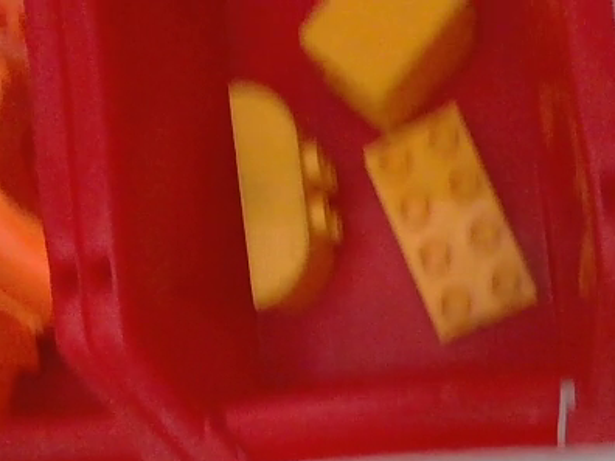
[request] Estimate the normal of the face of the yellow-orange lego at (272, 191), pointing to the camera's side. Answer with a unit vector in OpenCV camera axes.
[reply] (-0.28, -0.21, -0.94)
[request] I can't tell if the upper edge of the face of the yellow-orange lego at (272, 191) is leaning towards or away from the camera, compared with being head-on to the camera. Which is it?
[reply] Away
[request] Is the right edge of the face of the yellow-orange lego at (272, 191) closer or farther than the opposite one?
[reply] Closer
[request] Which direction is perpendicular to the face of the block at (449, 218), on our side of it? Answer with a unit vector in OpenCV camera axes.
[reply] (-0.29, -0.20, -0.94)
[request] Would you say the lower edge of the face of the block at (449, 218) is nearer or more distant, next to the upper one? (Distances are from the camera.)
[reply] Nearer
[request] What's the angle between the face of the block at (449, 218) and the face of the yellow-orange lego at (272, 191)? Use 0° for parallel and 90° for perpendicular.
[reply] 1°
